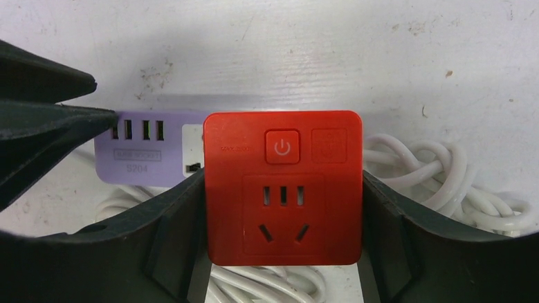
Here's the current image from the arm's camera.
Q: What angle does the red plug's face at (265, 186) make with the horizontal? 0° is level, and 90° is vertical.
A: 7°
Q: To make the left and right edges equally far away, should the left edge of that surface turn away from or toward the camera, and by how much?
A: Turn it toward the camera by 5°
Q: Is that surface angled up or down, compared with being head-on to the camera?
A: Down
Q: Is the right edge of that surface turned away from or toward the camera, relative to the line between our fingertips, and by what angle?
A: 0°
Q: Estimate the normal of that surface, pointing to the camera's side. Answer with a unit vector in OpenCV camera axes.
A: (-0.07, 0.11, -0.99)
